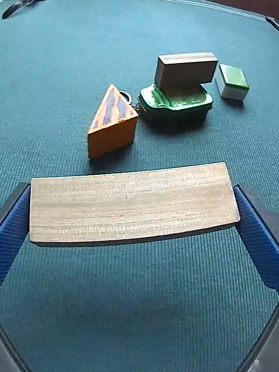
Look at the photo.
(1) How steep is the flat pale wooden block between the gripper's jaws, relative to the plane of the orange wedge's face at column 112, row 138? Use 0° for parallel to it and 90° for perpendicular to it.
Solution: 24 degrees
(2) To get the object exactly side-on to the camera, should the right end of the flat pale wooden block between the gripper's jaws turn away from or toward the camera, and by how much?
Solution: turn it toward the camera by 5 degrees
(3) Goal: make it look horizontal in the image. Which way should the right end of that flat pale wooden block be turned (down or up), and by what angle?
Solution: turn it down by 7 degrees
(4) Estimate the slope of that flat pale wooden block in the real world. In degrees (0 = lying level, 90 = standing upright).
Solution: 6 degrees
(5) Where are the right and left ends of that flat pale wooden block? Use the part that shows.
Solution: column 236, row 189 and column 27, row 214
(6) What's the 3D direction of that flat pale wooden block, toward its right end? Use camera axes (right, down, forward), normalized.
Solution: x=0.99, y=-0.12, z=0.11
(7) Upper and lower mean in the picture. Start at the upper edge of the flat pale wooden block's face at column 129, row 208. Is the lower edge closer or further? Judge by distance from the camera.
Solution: closer
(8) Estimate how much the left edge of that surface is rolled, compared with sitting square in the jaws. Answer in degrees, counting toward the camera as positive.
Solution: 1
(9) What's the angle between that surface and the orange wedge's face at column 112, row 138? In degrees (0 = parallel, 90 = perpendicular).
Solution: 84 degrees
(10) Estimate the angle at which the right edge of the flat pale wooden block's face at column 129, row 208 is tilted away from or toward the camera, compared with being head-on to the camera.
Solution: away by 2 degrees
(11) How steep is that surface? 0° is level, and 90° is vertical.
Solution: 10 degrees
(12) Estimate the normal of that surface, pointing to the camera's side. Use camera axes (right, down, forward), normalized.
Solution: x=0.06, y=-0.37, z=-0.93
